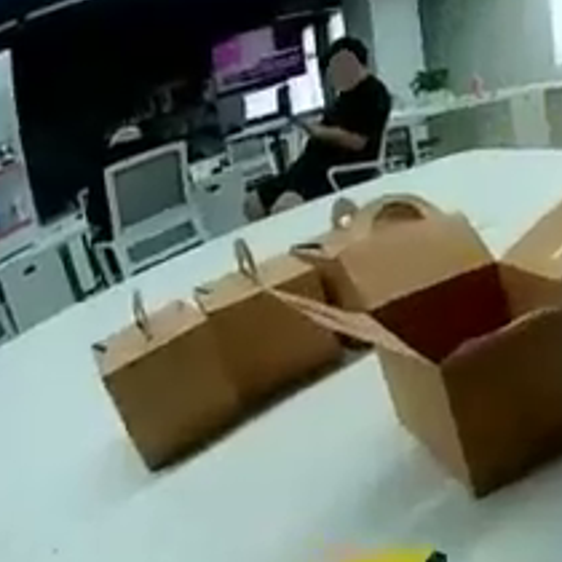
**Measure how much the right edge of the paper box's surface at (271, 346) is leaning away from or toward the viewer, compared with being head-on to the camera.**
17° away

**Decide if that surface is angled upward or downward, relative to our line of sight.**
Down

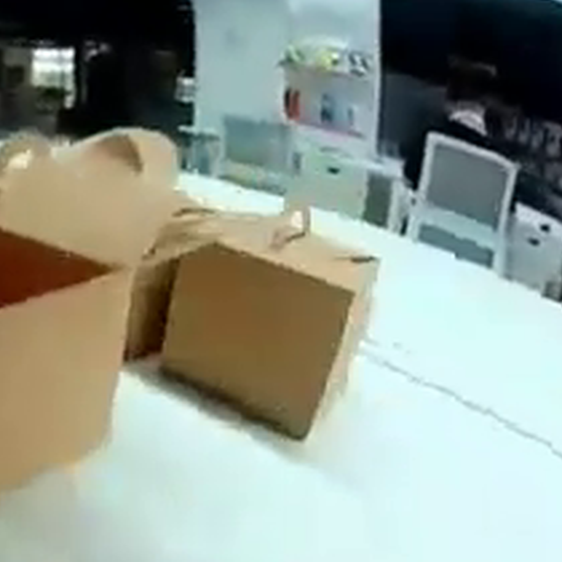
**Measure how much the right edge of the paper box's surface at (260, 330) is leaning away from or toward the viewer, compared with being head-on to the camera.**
23° toward

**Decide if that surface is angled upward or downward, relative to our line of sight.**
Down

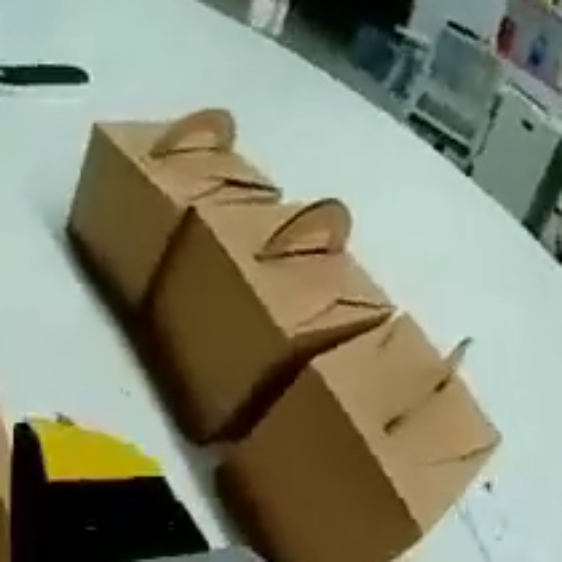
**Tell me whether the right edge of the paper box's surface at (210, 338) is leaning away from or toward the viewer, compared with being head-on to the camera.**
Toward

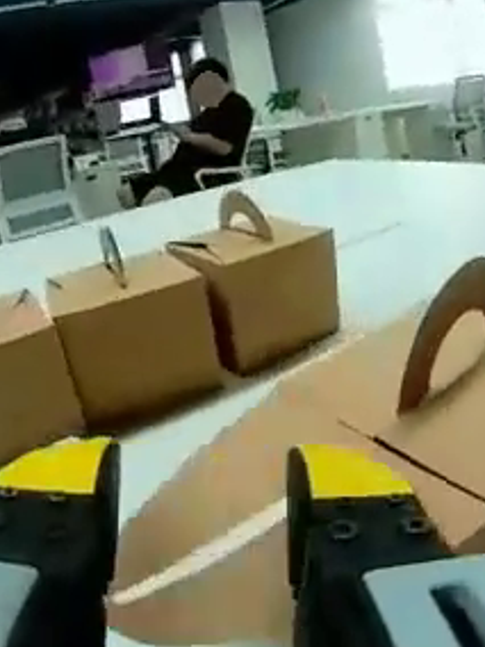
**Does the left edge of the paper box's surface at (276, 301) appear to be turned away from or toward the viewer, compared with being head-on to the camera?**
Toward

